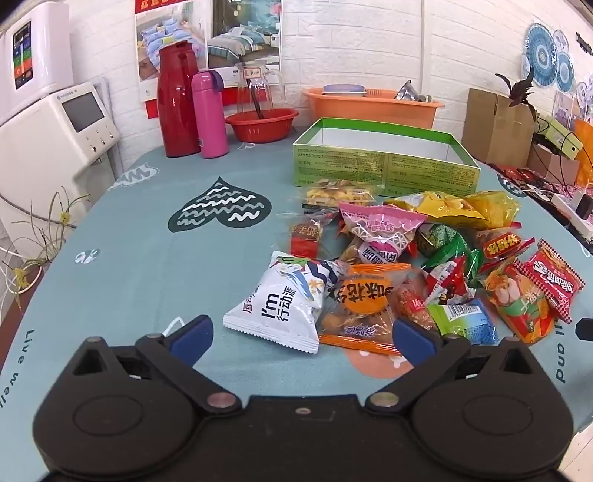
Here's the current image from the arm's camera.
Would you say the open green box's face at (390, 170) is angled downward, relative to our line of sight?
yes
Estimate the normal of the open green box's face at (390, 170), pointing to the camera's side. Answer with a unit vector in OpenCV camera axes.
x=-0.28, y=0.60, z=-0.75
